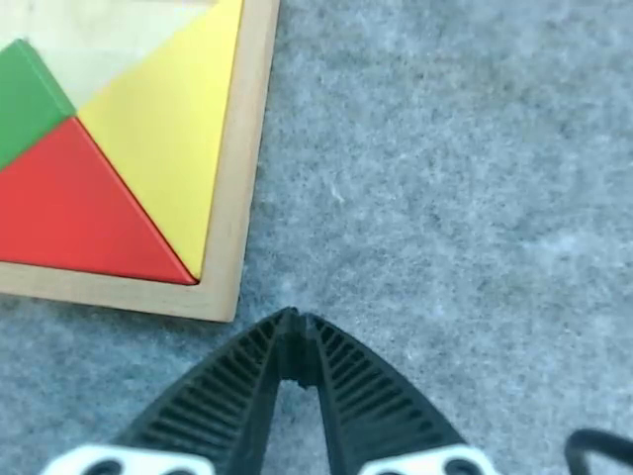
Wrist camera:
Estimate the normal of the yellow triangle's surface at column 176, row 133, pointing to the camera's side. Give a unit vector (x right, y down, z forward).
x=-0.09, y=-0.13, z=-0.99

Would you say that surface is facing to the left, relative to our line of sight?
yes

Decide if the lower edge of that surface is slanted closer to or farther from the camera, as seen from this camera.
closer

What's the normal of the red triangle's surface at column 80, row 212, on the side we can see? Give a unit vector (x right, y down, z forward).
x=-0.11, y=-0.13, z=-0.99

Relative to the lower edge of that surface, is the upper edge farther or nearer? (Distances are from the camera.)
farther

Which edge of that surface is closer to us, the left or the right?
right

